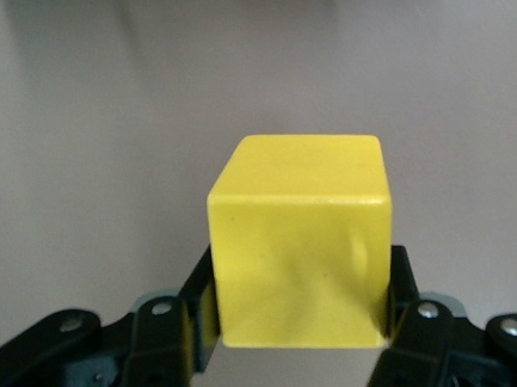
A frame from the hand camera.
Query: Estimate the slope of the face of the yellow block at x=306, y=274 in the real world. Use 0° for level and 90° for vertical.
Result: 7 degrees
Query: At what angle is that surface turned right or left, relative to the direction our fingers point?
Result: 1 degree left
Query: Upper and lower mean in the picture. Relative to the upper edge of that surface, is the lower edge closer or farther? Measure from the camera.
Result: farther
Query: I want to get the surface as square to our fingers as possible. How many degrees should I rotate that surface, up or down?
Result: turn it 6 degrees up
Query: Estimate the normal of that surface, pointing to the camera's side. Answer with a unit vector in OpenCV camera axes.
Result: [-0.18, 0.40, -0.90]
